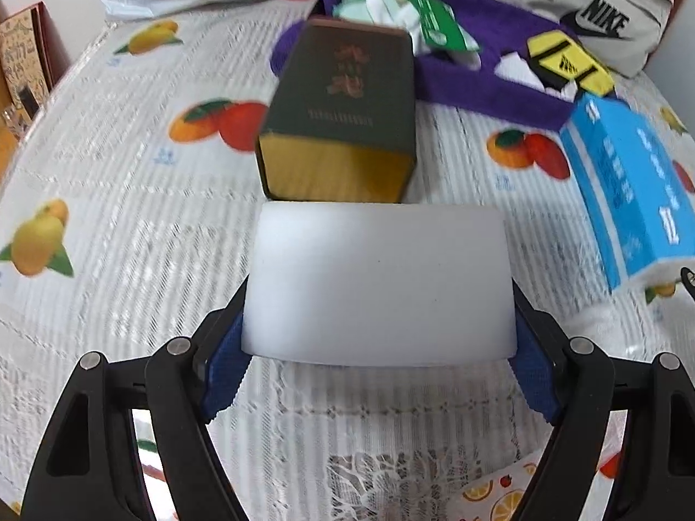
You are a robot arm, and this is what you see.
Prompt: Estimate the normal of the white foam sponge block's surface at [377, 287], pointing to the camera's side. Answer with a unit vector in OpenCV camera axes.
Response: (-0.06, -0.31, -0.95)

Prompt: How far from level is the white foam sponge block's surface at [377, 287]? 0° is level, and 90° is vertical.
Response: 9°

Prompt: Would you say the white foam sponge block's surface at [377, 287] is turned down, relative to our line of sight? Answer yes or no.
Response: no

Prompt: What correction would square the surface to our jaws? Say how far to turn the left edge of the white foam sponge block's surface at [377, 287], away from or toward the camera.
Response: turn it 1° away from the camera

